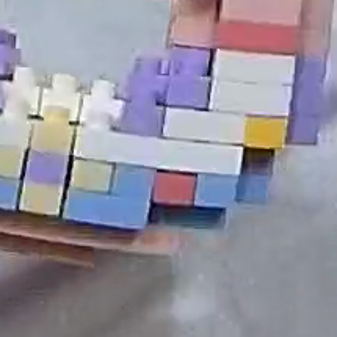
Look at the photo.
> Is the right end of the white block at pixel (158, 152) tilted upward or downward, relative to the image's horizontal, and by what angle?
7 deg downward
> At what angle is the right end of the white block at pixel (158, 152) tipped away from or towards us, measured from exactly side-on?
1 deg away from us
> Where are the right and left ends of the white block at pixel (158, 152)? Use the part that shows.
(241, 161) and (74, 140)
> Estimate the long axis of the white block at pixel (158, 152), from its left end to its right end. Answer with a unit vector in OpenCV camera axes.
[0.99, 0.14, 0.04]
